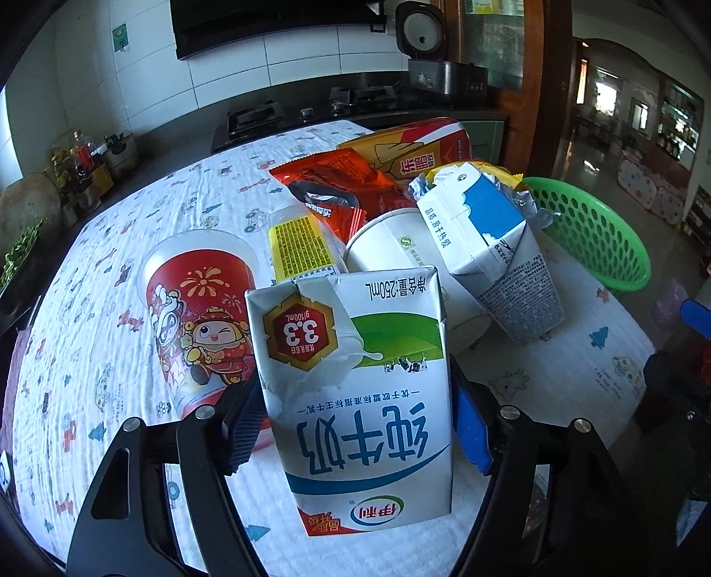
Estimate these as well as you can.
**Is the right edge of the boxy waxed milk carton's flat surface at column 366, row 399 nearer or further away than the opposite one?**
Further away

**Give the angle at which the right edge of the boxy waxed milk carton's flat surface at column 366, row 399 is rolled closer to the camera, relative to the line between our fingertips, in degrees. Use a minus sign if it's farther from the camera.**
-7

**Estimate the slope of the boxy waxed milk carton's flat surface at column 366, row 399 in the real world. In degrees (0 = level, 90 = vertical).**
38°

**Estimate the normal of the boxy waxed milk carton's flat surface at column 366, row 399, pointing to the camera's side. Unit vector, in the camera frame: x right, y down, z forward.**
(0.13, -0.12, -0.98)

